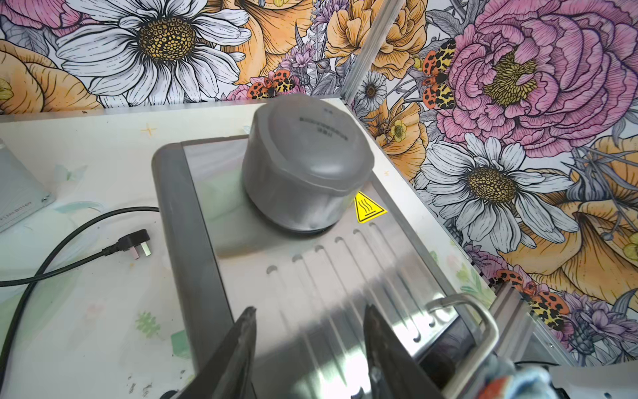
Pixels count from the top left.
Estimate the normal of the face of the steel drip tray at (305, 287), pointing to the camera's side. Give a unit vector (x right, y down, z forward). [0.34, -0.56, -0.75]
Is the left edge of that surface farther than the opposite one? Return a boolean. False
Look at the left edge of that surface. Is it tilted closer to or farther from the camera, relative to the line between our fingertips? Closer to the camera.
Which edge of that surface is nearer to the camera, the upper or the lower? The lower edge.
